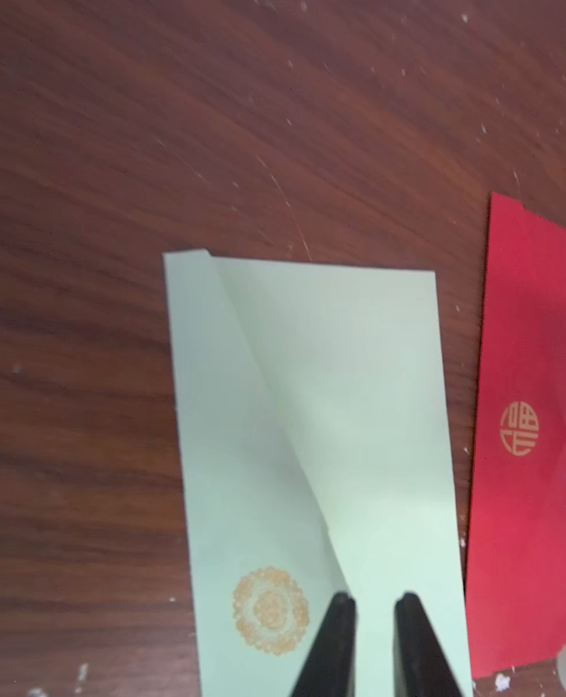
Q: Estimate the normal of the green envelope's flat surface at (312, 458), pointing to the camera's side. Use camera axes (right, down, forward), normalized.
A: x=0.27, y=-0.10, z=-0.96
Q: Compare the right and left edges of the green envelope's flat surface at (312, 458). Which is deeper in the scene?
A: the right edge
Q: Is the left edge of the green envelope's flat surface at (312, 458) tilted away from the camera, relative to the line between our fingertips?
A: no
